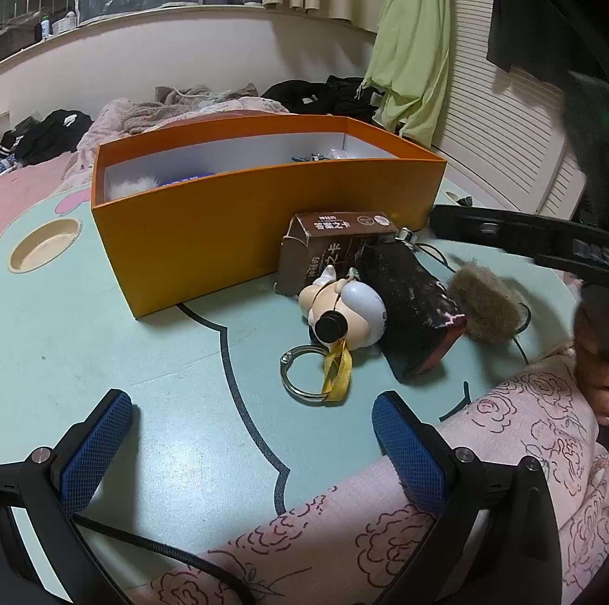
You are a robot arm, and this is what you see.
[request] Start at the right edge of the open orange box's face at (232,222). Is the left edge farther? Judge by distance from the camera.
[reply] No.
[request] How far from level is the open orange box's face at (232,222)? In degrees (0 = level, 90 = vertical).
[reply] 88 degrees.
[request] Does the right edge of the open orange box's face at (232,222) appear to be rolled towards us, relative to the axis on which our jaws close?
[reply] No.
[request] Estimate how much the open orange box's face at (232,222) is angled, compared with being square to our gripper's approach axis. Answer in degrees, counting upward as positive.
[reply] -36
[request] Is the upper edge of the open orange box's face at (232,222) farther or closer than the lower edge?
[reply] Closer.
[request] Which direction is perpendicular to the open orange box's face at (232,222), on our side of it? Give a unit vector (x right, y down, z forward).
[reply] [0.52, 0.70, -0.49]
